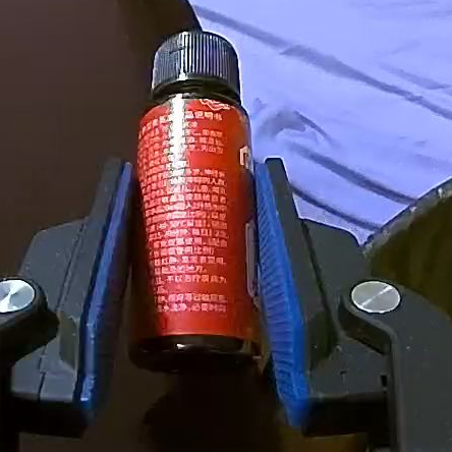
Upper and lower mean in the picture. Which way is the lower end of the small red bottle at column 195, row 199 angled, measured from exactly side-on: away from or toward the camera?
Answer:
Toward.
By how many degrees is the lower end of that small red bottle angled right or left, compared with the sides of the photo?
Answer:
0°.
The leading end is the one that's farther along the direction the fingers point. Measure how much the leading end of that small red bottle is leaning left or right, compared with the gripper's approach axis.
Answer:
0°.
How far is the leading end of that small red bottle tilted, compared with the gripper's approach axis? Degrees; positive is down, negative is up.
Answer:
-31
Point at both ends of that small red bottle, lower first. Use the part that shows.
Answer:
column 194, row 367 and column 196, row 30
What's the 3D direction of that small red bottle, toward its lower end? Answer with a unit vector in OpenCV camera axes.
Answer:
x=0.02, y=0.90, z=-0.43
